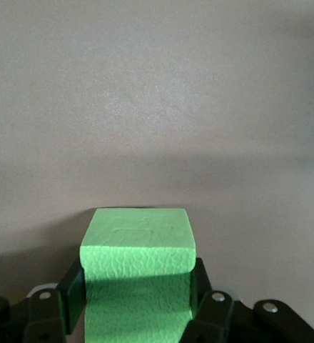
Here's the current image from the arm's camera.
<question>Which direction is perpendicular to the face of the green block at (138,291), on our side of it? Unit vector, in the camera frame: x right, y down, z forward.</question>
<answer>(0.01, 0.19, -0.98)</answer>
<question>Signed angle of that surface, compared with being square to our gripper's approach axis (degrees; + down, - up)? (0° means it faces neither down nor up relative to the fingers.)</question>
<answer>7</answer>
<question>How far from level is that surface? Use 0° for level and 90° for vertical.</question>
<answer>22°</answer>
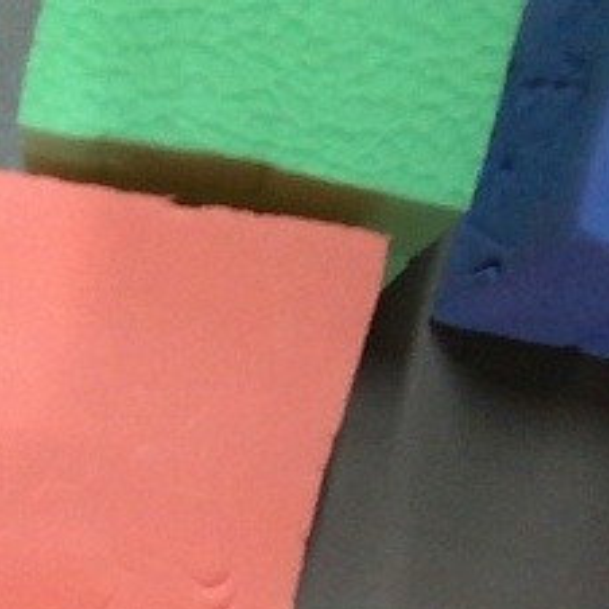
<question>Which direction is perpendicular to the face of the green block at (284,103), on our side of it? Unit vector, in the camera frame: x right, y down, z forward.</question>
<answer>(0.20, -0.15, -0.97)</answer>
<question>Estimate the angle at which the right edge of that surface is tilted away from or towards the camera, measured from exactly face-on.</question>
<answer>10° away</answer>
